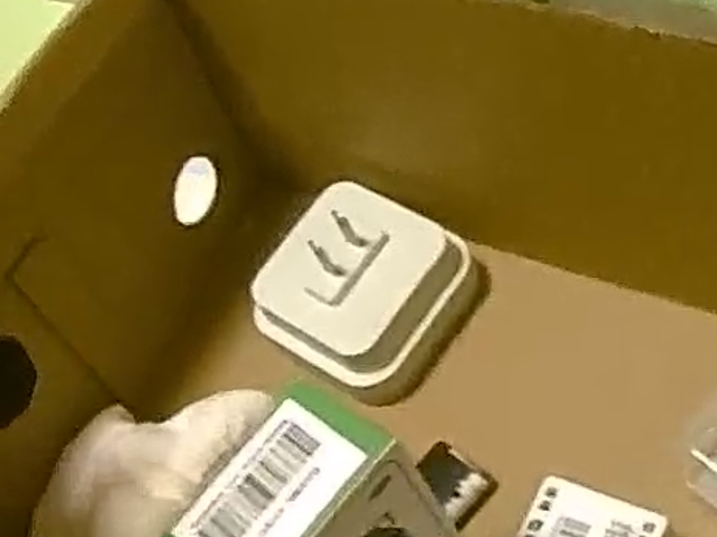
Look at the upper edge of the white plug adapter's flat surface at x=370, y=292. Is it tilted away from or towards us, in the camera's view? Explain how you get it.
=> Normal (right, down, forward): x=-0.32, y=-0.47, z=-0.82
Result: away
